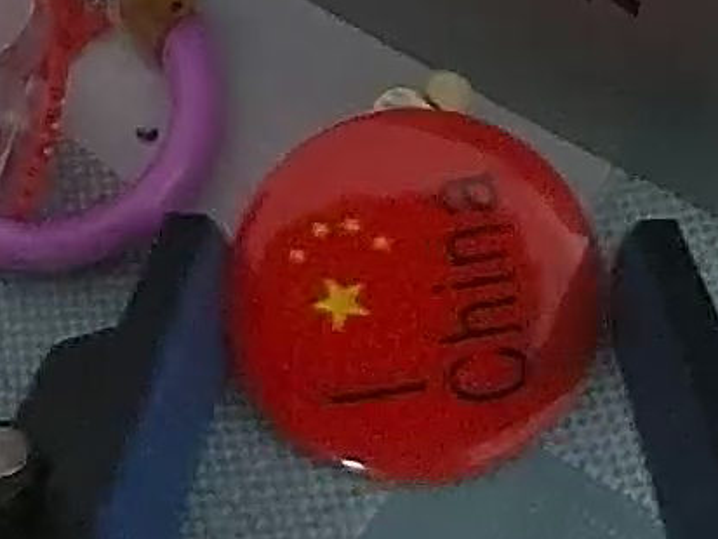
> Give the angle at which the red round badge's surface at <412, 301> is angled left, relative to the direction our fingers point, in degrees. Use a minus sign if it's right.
-1
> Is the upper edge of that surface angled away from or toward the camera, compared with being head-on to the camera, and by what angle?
toward by 3 degrees
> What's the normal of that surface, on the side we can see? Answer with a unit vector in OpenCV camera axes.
x=-0.04, y=0.02, z=-1.00
